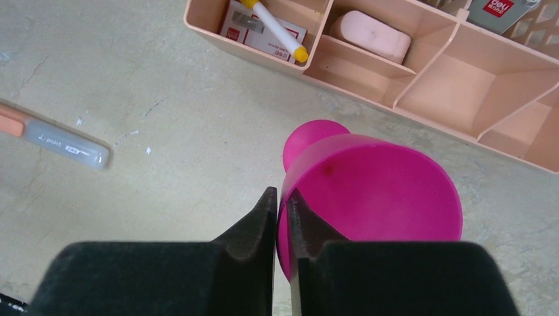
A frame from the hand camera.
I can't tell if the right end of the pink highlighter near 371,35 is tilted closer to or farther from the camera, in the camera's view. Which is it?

farther

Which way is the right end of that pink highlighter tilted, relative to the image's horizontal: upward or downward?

down

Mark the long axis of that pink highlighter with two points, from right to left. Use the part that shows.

407,51 and 335,19

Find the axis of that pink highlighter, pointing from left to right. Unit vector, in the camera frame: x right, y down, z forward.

[0.94, 0.25, 0.25]

